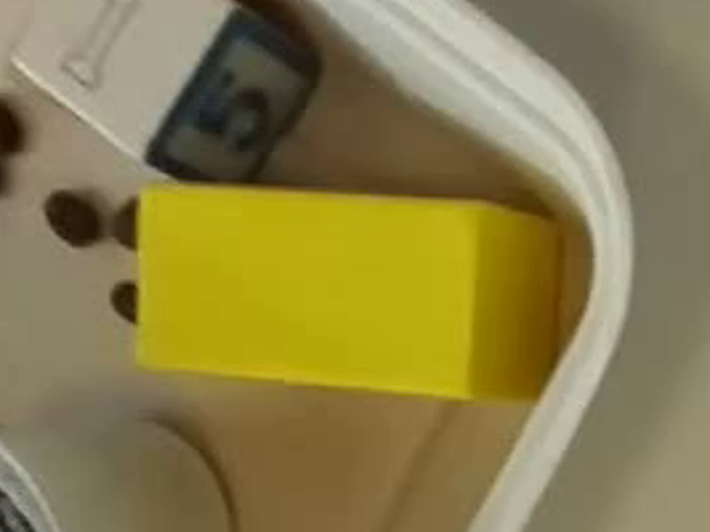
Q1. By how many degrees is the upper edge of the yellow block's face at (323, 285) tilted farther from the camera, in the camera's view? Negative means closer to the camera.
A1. 3

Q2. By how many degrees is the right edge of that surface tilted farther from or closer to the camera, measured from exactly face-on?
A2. Closer to the camera by 31 degrees.

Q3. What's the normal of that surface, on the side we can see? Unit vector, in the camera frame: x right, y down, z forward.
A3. x=-0.50, y=-0.05, z=-0.87

